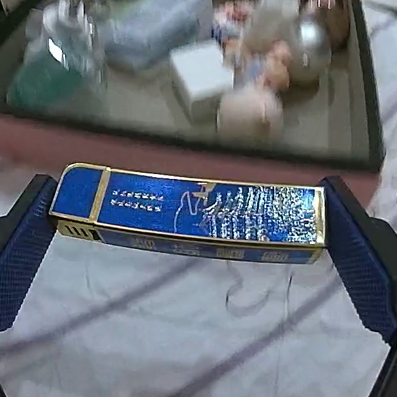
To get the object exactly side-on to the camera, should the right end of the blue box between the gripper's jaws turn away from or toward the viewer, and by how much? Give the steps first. Ends: right [326, 228]; left [52, 194]
Axis, left to right (right, down, forward): [0.99, 0.12, -0.09]
Result: Turn it 7° away from the viewer
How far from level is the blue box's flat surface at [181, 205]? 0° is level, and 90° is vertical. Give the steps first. Normal (right, down, forward): [-0.03, -0.44, -0.90]
Up: [-0.05, -0.49, -0.87]
Result: 4°
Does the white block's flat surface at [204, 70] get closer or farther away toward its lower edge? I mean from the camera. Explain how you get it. Normal (right, down, forward): [-0.09, -0.49, -0.87]
Result: Closer
